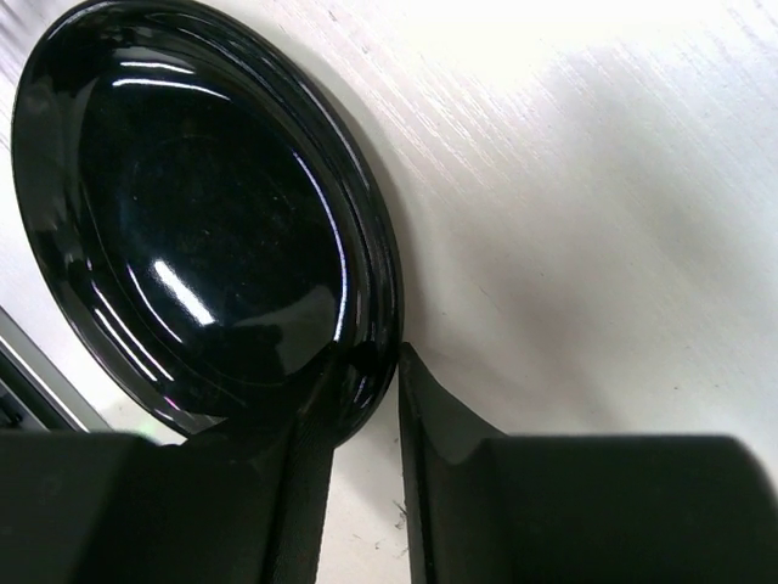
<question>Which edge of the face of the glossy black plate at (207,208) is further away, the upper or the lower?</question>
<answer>The lower edge.</answer>
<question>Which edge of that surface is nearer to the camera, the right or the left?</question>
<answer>The right edge.</answer>
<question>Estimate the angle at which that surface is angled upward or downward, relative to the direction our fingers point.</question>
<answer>Upward by 27°.</answer>
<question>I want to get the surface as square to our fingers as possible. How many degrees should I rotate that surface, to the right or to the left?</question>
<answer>Turn it to the right by 24°.</answer>
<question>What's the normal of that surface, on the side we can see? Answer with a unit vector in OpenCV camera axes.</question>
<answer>x=-0.37, y=0.36, z=-0.85</answer>
